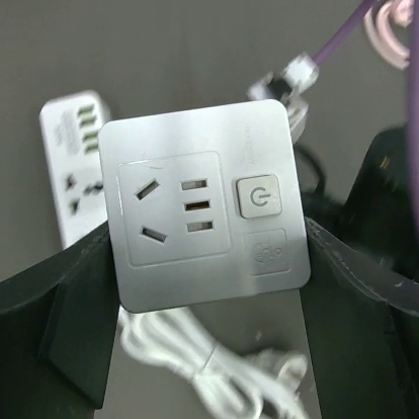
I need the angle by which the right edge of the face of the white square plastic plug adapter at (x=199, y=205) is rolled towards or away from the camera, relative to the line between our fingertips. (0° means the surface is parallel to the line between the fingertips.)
away by 3 degrees
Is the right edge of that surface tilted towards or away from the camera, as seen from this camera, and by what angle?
0 degrees
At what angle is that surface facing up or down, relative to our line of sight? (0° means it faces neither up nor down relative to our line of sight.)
up by 1 degree
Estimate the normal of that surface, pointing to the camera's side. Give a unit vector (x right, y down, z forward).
x=0.03, y=-0.01, z=-1.00
